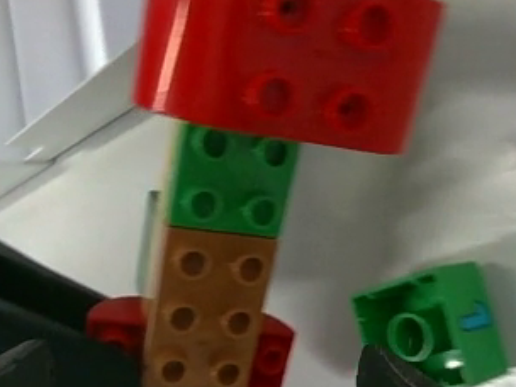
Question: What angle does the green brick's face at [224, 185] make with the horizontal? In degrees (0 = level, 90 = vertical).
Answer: 59°.

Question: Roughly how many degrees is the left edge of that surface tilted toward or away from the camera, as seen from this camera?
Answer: 8° toward.

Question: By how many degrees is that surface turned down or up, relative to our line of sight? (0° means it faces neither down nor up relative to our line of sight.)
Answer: 18° down.

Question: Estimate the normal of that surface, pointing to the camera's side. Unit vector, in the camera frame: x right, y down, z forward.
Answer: x=0.17, y=0.32, z=-0.93

